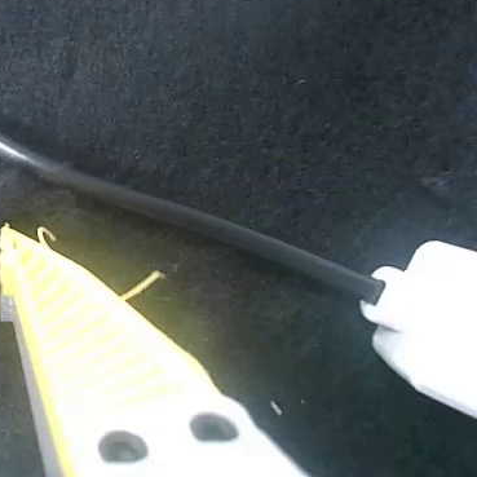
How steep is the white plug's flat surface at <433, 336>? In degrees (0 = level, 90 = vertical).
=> 55 degrees
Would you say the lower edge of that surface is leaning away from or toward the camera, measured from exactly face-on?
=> Away from the camera
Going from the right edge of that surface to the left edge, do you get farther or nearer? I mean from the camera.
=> Farther
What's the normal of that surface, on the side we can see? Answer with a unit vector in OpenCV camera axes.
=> [-0.63, 0.09, -0.77]
